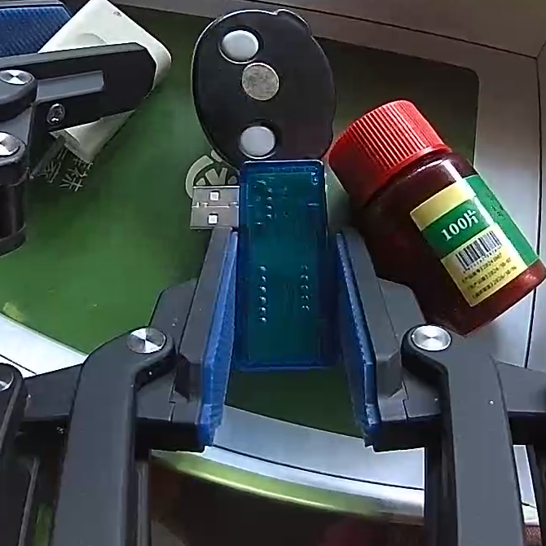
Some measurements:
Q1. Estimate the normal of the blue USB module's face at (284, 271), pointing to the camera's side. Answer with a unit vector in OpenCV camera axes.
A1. x=-0.10, y=-0.21, z=-0.97

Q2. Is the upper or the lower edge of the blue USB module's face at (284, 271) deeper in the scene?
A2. The upper edge

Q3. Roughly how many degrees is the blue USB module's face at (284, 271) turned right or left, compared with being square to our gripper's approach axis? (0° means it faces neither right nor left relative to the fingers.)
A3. 7 degrees left

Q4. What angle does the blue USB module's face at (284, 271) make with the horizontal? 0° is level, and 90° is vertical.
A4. 6 degrees

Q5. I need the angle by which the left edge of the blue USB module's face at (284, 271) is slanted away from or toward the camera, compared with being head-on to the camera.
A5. 5 degrees away from the camera

